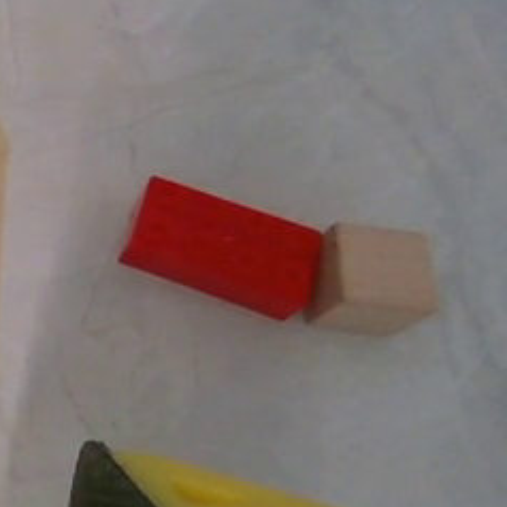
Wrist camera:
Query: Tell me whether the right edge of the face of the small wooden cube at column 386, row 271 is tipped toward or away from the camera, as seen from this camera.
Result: Away
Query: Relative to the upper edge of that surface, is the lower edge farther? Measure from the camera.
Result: Nope
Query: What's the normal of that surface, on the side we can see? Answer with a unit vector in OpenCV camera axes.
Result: (0.35, -0.36, -0.87)
